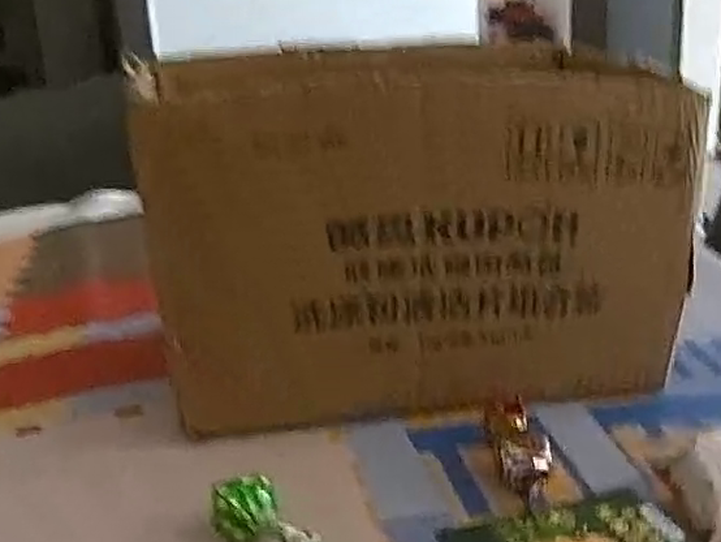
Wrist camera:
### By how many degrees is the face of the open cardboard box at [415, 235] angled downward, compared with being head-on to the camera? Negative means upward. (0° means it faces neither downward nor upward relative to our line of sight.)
20

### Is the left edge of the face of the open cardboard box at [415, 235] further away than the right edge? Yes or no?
No

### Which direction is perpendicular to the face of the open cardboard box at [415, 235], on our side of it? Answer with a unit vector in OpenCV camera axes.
(0.17, 0.37, -0.91)

